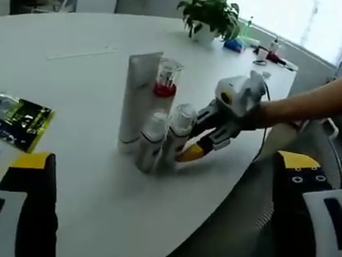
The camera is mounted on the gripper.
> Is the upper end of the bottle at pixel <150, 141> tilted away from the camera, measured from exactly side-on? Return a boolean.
False
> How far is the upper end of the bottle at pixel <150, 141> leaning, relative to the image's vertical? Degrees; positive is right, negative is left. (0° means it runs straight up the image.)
17
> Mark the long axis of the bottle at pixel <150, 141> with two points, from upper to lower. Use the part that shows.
<160, 110> and <141, 171>
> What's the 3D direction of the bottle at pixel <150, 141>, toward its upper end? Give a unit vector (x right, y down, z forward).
x=0.27, y=-0.76, z=-0.60
